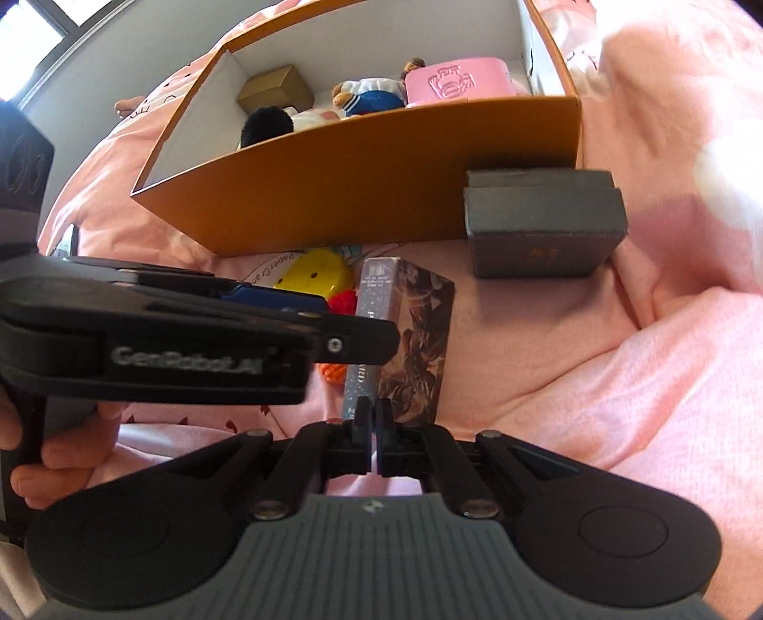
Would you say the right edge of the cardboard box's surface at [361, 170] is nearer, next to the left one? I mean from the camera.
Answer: Yes.
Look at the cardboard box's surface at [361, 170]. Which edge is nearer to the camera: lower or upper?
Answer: Upper.
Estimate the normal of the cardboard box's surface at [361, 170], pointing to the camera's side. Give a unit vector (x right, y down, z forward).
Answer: (-0.12, 0.94, -0.32)
